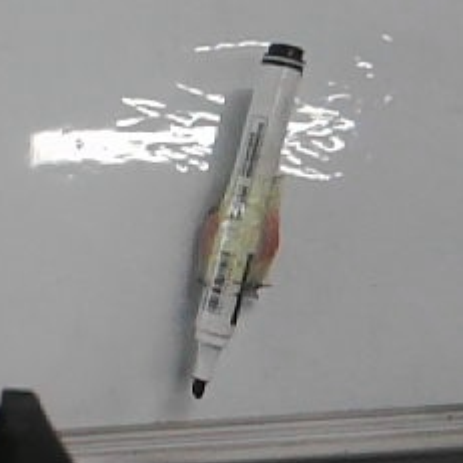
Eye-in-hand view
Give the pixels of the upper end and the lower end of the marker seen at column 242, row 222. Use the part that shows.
column 290, row 45 and column 196, row 397
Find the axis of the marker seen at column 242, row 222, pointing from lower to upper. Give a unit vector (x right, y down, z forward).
x=0.26, y=-0.97, z=0.01
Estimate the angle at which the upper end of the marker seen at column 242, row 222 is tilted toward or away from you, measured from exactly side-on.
1° away from me.
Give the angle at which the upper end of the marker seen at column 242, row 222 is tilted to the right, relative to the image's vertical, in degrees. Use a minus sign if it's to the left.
15
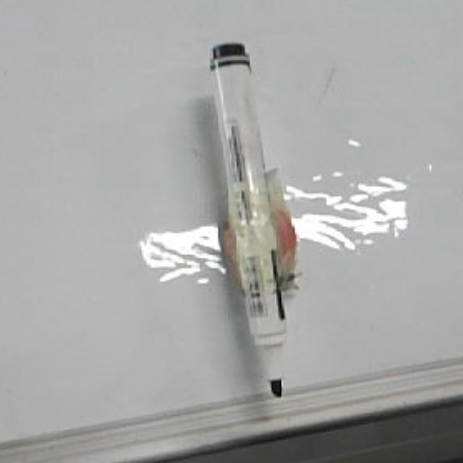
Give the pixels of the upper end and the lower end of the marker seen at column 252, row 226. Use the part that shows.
column 225, row 43 and column 277, row 397
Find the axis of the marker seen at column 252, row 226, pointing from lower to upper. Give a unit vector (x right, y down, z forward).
x=-0.15, y=-0.99, z=0.02
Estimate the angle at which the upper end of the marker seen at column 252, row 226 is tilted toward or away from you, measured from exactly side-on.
1° away from me.
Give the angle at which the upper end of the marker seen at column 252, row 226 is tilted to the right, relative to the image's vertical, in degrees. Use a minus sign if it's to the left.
-8
